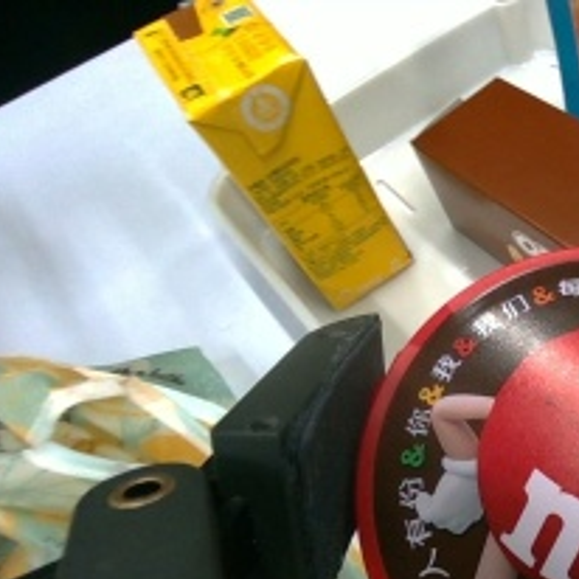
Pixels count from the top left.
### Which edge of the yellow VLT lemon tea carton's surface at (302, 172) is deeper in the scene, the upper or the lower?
the lower edge

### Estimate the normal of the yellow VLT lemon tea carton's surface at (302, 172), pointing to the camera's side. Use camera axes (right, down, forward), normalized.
x=0.32, y=0.58, z=-0.75

